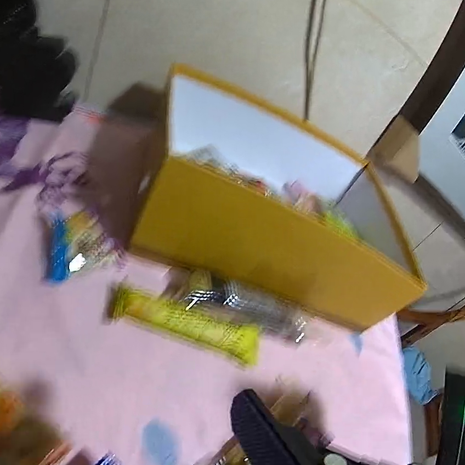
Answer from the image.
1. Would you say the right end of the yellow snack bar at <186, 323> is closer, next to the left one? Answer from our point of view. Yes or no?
No
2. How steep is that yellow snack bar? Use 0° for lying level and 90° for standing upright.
1 degree
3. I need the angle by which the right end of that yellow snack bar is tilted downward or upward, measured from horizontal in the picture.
Downward by 21 degrees
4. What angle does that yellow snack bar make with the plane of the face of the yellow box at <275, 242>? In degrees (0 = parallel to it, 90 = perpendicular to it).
4 degrees
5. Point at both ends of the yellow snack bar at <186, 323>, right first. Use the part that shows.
<260, 351> and <113, 295>
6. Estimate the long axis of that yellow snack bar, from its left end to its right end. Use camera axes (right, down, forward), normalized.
x=0.86, y=0.38, z=0.33
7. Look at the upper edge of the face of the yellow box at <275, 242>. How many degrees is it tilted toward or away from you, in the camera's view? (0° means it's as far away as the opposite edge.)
Toward me by 47 degrees
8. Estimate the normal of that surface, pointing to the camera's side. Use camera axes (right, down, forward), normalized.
x=0.03, y=0.71, z=-0.70
